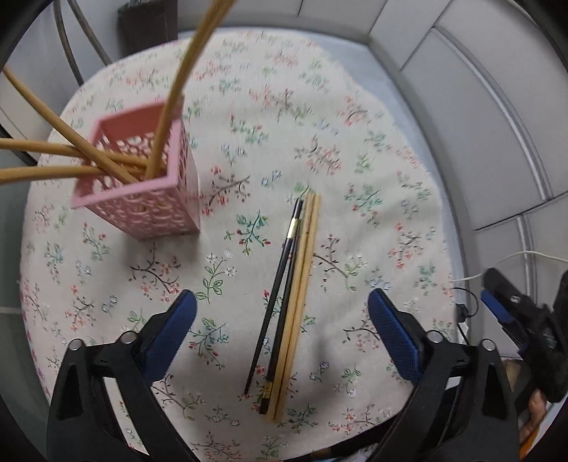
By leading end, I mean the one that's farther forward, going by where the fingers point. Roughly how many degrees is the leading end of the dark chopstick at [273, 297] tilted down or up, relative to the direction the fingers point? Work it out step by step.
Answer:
Ends: upper [300, 199]; lower [245, 394]
Axis, lower to upper (right, down, forward): x=0.27, y=-0.93, z=0.26
Fingers: x=-0.01, y=-0.26, z=0.97
Result: up by 59 degrees
